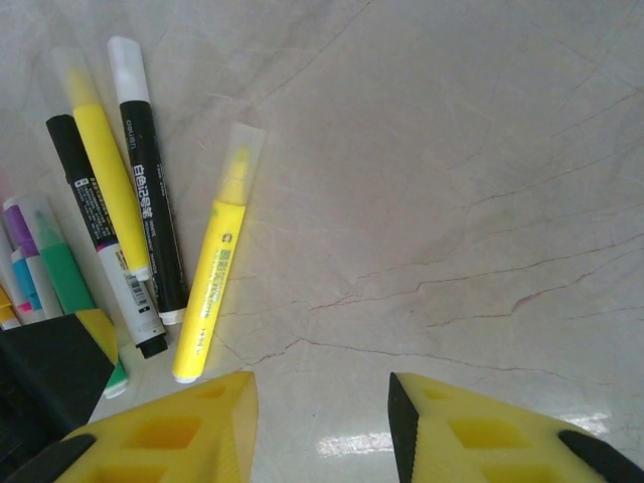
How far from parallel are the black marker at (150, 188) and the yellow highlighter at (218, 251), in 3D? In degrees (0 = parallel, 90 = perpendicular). 30°
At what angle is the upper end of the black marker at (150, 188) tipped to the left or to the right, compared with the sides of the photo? 11° to the left
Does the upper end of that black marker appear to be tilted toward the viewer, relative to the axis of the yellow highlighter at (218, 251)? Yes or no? no
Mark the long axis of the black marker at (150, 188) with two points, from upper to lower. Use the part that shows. (121, 36) and (177, 323)
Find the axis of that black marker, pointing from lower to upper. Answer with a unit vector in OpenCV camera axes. [-0.18, -0.98, -0.03]
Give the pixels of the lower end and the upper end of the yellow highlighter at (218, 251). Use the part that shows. (184, 383) and (250, 126)
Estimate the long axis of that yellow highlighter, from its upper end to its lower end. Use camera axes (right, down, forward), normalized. [-0.30, 0.93, 0.22]
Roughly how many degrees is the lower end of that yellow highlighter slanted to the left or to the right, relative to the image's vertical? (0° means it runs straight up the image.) 14° to the left
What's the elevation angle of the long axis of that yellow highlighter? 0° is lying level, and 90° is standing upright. 1°
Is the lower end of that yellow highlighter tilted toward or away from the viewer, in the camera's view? away from the viewer
